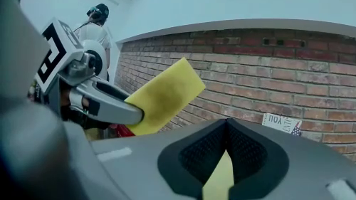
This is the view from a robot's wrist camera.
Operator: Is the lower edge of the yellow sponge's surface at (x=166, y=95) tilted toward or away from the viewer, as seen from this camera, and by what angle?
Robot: Away by 6 degrees.
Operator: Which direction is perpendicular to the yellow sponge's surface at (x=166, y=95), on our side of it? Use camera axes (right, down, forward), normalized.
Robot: [0.14, 0.14, -0.98]
